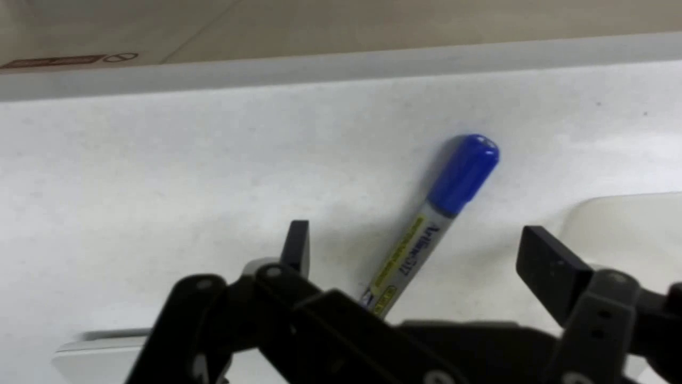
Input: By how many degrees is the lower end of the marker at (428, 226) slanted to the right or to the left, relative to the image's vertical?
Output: To the left by 34°.
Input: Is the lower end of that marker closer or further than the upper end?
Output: Further.
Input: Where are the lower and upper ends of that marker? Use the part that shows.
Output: (371, 311) and (488, 138)
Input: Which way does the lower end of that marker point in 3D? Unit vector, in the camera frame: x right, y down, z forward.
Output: (-0.40, 0.79, 0.46)
